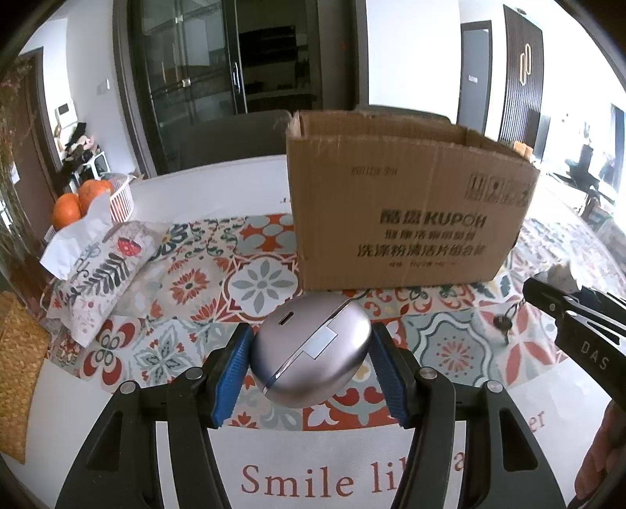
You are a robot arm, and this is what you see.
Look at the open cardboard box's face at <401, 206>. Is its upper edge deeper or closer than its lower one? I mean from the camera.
Closer.

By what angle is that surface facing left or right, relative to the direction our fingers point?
2 degrees left.

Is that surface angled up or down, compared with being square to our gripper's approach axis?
Down.

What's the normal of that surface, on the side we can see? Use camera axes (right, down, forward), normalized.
[-0.01, 0.67, -0.74]

